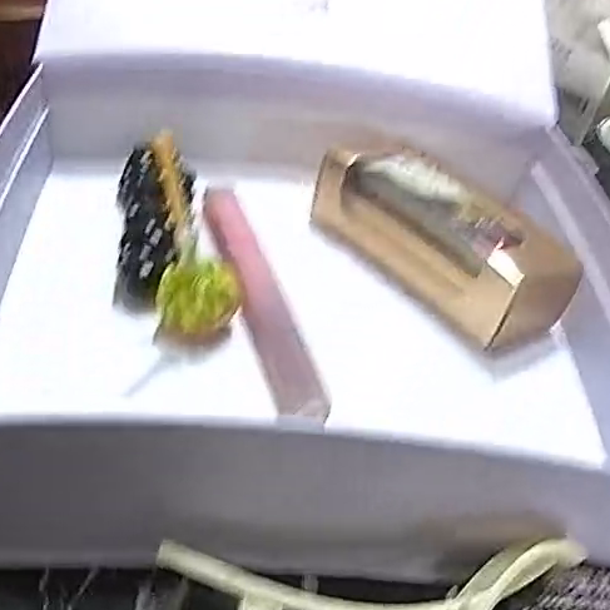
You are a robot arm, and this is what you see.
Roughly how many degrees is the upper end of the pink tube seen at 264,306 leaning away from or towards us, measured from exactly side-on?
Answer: Away by 47 degrees.
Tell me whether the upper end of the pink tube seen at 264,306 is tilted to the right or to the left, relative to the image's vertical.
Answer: Left.
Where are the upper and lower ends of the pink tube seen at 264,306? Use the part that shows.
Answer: 212,187 and 313,427
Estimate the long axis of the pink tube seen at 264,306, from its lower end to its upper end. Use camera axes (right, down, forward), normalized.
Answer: x=-0.28, y=-0.66, z=0.70
